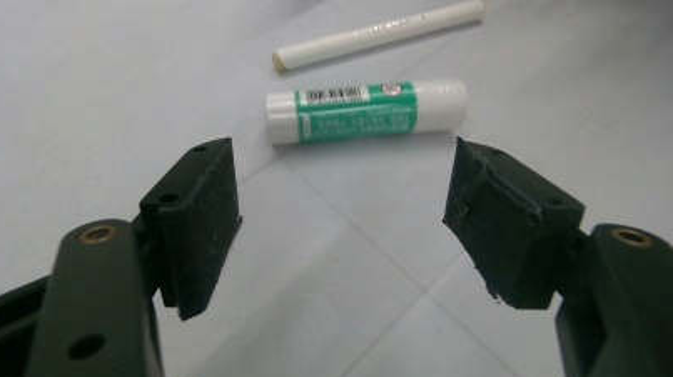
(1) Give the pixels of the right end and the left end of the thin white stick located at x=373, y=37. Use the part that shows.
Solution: x=485, y=11 and x=273, y=60
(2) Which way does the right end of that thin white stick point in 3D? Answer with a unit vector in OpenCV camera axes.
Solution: (0.92, -0.30, 0.25)
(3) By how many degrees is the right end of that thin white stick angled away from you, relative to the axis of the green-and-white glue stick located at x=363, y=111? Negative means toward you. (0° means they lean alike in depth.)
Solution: 13
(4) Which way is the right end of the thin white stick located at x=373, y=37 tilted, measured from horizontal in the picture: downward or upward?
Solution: Up.
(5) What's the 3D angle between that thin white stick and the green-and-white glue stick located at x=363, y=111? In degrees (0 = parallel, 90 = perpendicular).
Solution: 15°.
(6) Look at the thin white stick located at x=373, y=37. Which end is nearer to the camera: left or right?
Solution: Left.
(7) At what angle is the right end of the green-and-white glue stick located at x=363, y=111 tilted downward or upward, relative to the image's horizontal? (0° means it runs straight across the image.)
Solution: 5° up.
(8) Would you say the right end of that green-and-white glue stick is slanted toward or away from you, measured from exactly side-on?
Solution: Away.
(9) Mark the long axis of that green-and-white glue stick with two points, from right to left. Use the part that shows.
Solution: x=466, y=102 and x=266, y=120
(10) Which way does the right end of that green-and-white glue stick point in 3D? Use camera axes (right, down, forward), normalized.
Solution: (0.99, -0.10, 0.10)
